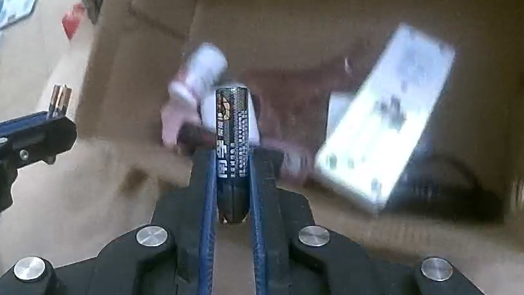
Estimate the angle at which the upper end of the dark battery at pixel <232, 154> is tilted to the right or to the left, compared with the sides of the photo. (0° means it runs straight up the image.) 1 degree to the left
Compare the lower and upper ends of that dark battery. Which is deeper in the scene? the upper end
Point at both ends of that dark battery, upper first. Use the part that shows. <231, 85> and <233, 223>
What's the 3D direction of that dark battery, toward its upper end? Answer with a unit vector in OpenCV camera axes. [-0.04, -0.98, 0.21]
